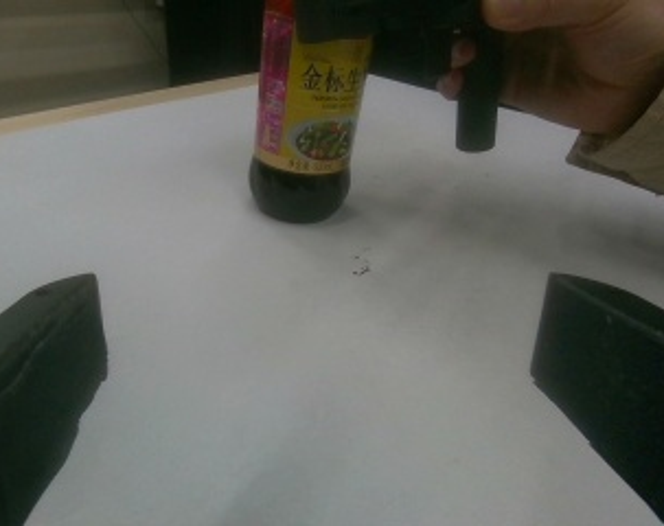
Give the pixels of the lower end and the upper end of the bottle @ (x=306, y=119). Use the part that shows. (x=293, y=222) and (x=322, y=2)
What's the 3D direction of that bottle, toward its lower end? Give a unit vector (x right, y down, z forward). [-0.16, 0.83, 0.54]
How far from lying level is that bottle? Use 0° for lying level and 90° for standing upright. 89°
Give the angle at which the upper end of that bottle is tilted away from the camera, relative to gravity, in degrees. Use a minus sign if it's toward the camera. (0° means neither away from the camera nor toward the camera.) 1
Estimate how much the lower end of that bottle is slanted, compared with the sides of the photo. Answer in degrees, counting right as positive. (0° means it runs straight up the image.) -7
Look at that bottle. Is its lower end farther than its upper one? yep
